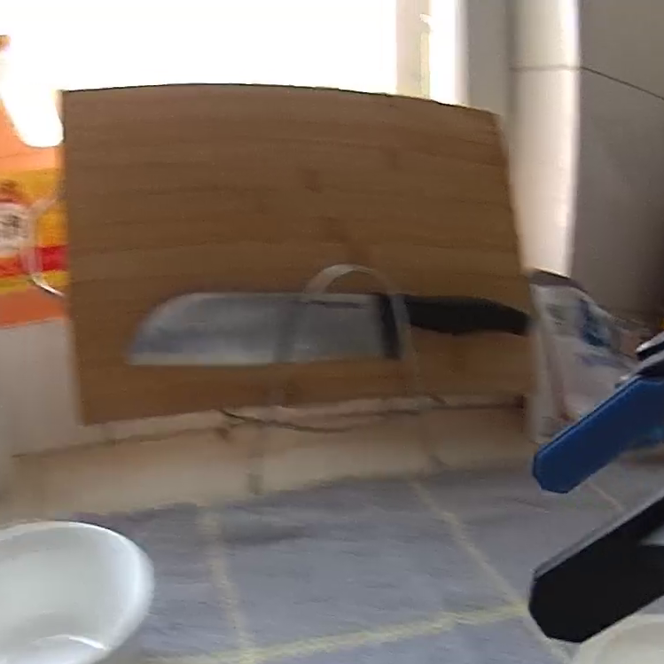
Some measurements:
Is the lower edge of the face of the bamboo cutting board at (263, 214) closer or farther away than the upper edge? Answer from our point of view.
Closer

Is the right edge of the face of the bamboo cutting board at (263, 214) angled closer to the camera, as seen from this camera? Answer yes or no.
No

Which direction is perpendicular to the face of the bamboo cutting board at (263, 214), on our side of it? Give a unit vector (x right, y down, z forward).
x=0.35, y=-0.16, z=-0.93

